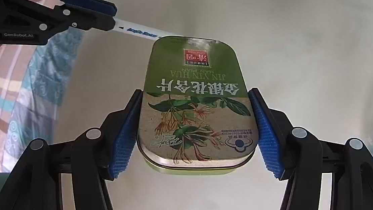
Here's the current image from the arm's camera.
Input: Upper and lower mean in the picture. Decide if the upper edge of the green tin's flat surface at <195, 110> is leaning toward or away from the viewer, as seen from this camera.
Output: away from the viewer
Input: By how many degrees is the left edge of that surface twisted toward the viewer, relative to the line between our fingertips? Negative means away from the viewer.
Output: 7
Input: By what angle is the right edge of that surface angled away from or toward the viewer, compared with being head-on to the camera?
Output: away from the viewer by 8 deg
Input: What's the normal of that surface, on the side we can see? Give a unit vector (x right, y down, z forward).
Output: (0.08, -0.57, -0.82)
